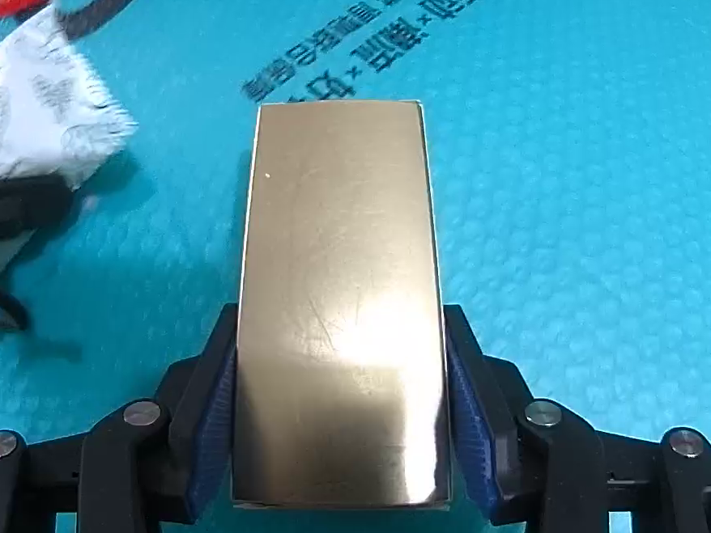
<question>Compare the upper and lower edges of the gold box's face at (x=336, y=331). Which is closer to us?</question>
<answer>lower</answer>
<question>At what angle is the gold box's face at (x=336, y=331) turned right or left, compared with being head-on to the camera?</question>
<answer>3 degrees left</answer>
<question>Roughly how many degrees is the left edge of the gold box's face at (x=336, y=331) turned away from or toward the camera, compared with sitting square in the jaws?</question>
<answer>3 degrees away</answer>
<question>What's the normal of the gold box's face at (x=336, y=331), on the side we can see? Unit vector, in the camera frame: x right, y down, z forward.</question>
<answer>[-0.02, -0.32, -0.95]</answer>
